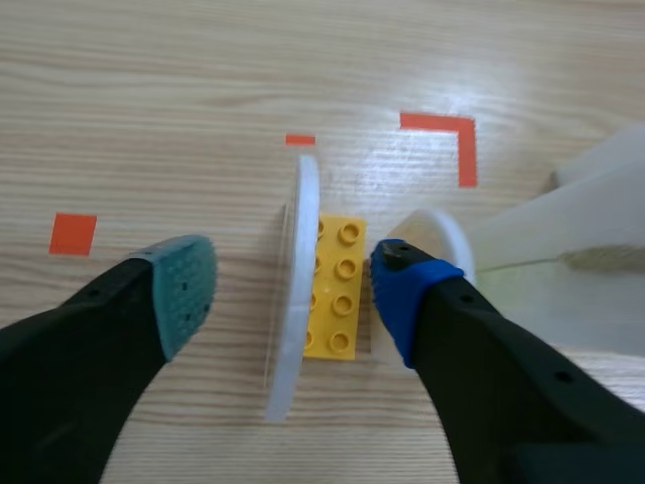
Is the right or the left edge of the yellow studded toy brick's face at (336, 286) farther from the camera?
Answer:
right
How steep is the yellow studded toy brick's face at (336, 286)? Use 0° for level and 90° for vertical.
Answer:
1°
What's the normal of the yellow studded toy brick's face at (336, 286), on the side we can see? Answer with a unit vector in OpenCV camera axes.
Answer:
[0.12, -0.18, -0.98]
